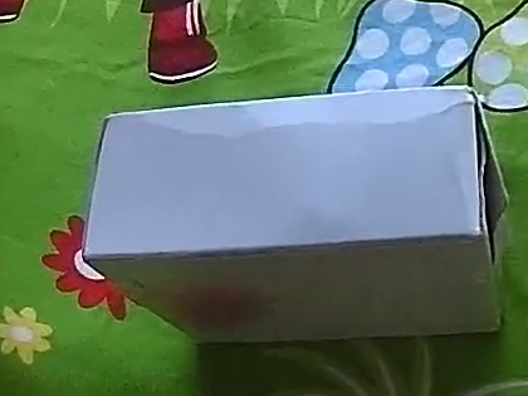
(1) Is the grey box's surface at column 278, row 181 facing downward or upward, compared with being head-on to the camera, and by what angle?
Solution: 26° upward
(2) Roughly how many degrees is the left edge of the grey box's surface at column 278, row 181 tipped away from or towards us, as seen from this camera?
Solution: 19° away from us
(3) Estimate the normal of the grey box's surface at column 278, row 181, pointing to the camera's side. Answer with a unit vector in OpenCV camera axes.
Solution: [-0.31, -0.40, -0.86]
